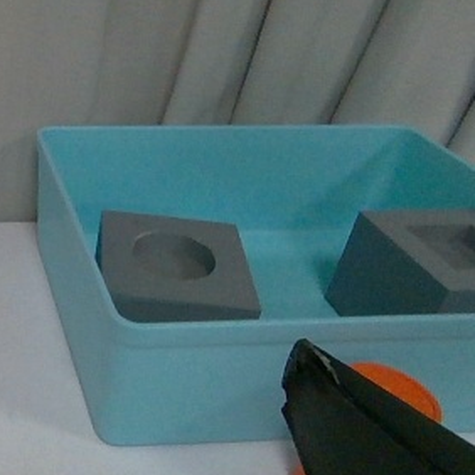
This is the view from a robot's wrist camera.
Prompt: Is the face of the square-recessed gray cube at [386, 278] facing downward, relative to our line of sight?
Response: yep

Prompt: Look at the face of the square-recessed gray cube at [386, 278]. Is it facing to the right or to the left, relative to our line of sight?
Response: left

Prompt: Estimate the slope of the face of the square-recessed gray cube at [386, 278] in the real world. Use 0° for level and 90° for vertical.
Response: 89°

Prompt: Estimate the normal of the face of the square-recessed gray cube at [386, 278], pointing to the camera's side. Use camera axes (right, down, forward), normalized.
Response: [-0.88, 0.07, -0.48]

